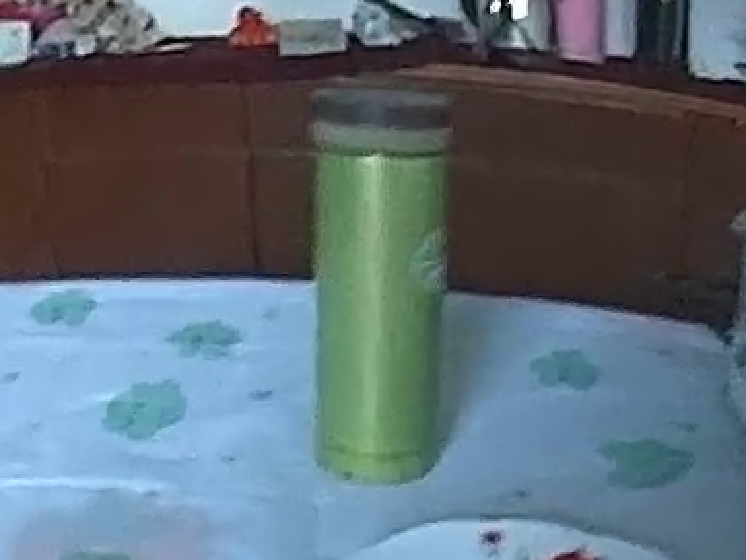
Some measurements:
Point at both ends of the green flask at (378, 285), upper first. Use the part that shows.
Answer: (372, 87) and (377, 485)
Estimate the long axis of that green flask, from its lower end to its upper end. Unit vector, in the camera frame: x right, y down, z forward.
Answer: x=0.01, y=-0.95, z=-0.30
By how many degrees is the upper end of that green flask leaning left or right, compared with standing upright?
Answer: left by 1 degree
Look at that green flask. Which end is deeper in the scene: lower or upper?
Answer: the lower end
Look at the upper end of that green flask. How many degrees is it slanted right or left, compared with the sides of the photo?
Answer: left by 1 degree
